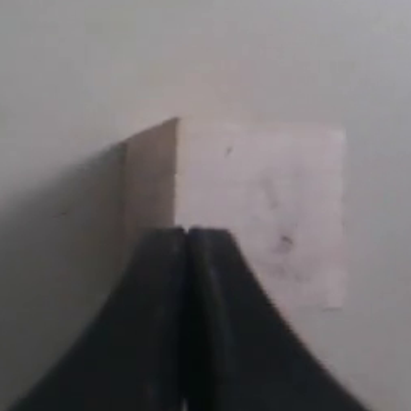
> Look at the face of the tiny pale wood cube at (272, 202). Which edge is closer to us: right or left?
left
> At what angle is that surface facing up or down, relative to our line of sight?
up by 3°
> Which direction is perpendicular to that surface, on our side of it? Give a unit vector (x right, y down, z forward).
[0.38, -0.04, -0.92]
